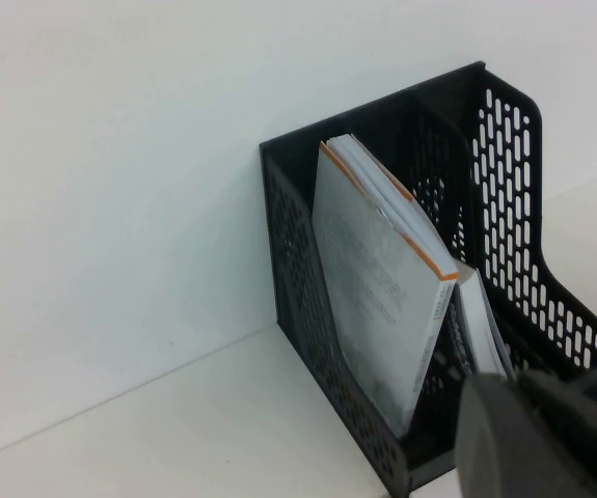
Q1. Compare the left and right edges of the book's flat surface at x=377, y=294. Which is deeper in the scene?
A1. The left edge

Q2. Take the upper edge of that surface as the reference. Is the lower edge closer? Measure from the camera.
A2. Nope

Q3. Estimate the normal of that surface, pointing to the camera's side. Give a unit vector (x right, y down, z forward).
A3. x=-0.88, y=0.31, z=-0.35

